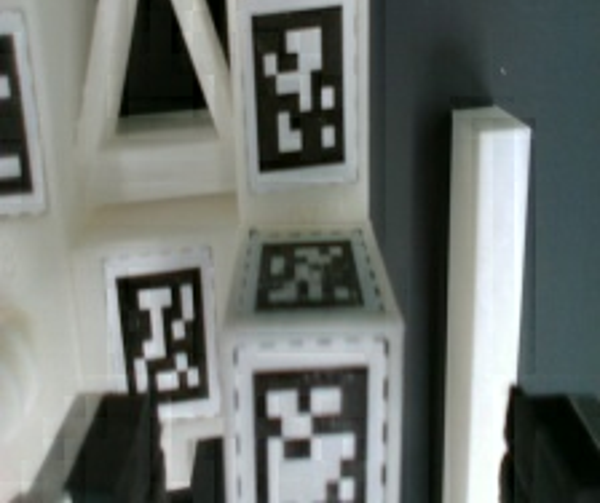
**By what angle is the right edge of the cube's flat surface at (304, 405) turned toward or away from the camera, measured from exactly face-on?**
0 degrees

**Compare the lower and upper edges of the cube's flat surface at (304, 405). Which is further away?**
The lower edge

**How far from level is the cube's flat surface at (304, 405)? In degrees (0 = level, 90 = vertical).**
3 degrees

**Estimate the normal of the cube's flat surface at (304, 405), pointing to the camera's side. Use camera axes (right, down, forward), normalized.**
(0.00, 0.32, -0.95)

